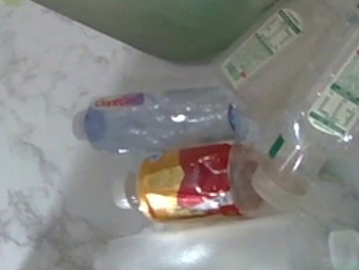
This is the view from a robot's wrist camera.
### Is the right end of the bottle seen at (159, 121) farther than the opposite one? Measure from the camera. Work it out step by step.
Ends: right (245, 109); left (74, 132)
Axis, left to right (right, down, forward): (0.86, -0.10, -0.50)
Result: no

